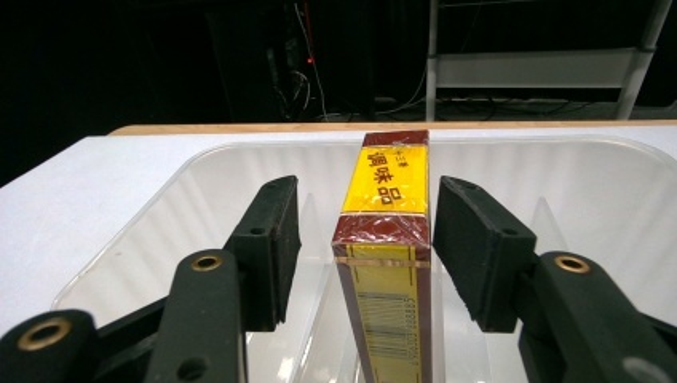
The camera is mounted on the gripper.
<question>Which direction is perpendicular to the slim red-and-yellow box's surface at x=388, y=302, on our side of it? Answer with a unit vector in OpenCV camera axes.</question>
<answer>(-0.19, 0.56, -0.81)</answer>
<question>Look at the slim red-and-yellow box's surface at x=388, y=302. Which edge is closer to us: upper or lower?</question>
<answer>the upper edge</answer>
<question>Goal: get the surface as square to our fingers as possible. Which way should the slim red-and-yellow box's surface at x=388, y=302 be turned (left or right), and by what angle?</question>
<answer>turn it 11 degrees right</answer>
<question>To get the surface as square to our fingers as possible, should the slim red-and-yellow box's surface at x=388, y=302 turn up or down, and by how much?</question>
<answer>turn it 17 degrees up</answer>
